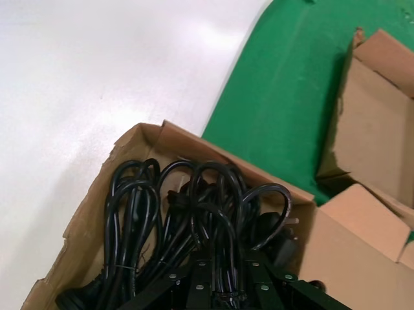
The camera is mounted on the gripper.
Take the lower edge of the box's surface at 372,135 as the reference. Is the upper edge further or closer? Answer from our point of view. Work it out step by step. Normal (right, down, forward): [0.31, -0.23, -0.92]
Result: further
